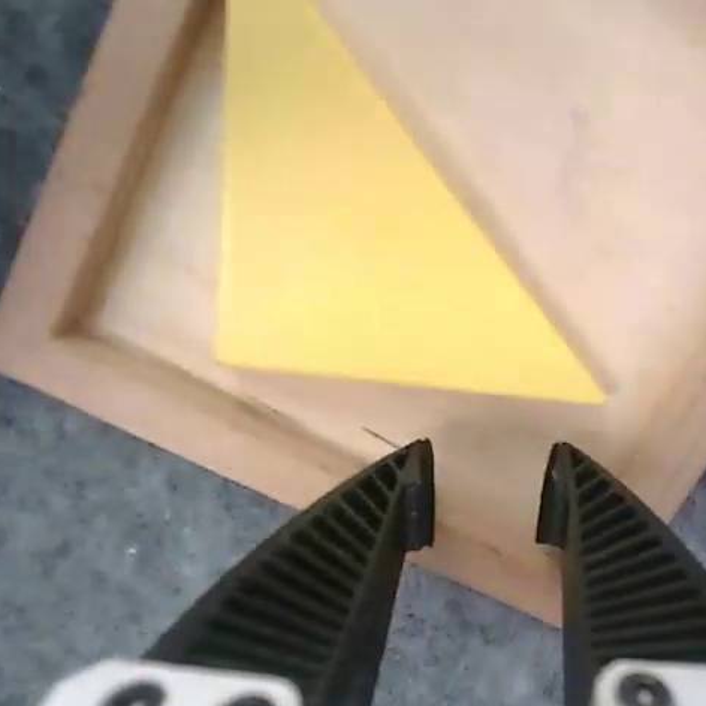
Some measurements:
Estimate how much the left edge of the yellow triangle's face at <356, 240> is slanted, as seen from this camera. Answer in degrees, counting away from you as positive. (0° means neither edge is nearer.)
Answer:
6
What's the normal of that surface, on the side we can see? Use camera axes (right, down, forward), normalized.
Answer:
(-0.10, 0.24, -0.97)
